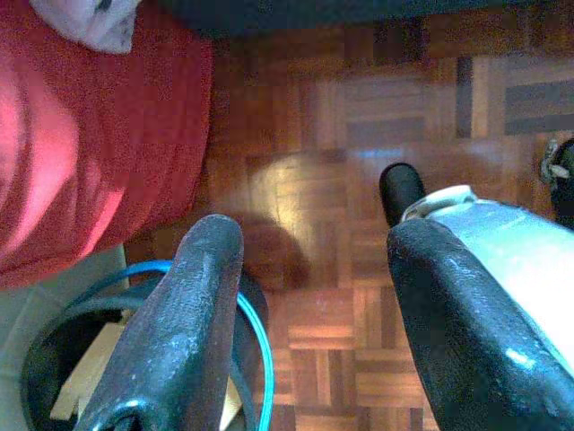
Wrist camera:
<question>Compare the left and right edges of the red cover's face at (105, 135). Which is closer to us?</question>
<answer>the left edge</answer>
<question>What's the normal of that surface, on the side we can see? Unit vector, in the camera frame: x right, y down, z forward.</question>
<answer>[0.97, 0.15, -0.21]</answer>
